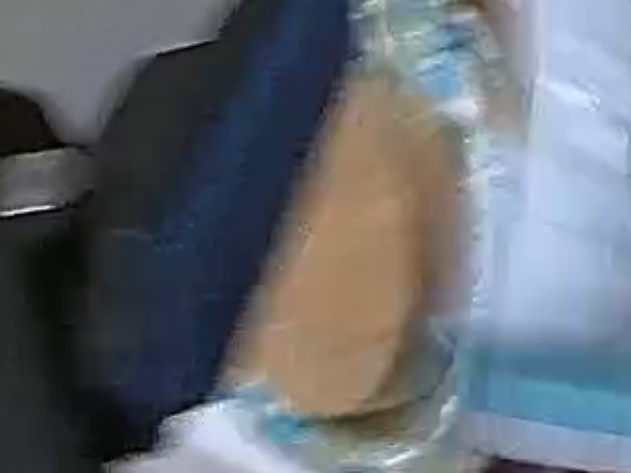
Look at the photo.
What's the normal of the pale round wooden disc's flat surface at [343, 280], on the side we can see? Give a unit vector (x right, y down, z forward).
(-0.77, -0.04, -0.64)

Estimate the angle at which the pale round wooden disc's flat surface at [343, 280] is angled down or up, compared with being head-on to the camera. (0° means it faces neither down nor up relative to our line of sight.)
Up by 1°

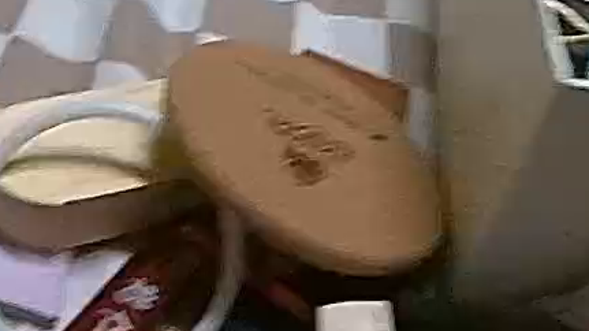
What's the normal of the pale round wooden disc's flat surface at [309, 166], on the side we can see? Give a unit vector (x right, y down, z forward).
(0.47, -0.70, -0.54)

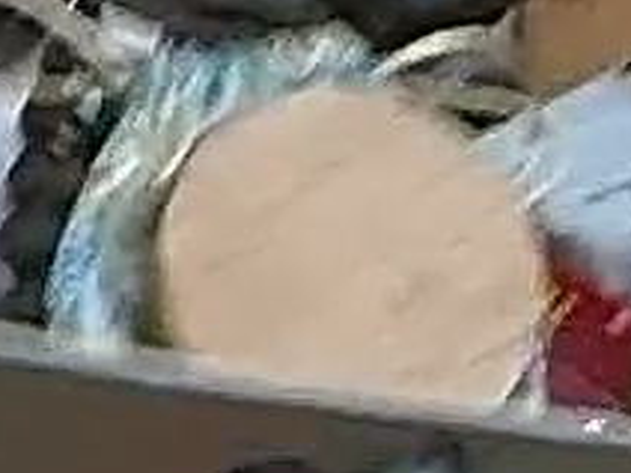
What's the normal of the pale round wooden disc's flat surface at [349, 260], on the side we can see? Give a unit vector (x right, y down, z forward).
(0.25, -0.45, -0.86)

